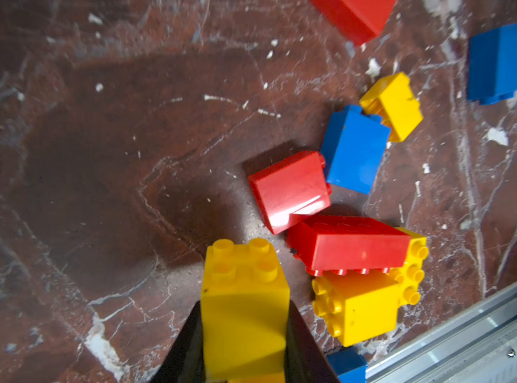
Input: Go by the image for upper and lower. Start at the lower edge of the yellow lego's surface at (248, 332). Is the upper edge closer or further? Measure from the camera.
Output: closer
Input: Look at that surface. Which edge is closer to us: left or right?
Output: left
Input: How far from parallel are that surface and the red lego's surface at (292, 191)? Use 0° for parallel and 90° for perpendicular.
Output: 9 degrees
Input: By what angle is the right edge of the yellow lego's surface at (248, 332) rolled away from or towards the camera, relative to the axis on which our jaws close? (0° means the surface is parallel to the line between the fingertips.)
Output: 5 degrees away
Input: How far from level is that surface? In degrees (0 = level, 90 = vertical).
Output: 9 degrees
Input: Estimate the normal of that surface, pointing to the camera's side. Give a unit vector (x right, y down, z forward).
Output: x=0.15, y=0.19, z=-0.97
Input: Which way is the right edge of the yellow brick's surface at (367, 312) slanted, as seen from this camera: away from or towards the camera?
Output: away
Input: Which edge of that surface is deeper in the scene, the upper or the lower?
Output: lower
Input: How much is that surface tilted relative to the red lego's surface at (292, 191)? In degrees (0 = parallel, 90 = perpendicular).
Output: 0 degrees
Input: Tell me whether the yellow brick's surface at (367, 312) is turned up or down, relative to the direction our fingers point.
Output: up
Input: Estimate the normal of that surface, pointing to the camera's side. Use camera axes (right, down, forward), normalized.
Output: x=0.30, y=0.21, z=-0.93
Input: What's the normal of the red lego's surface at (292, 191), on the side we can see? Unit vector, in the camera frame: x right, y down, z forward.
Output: x=0.30, y=0.22, z=-0.93
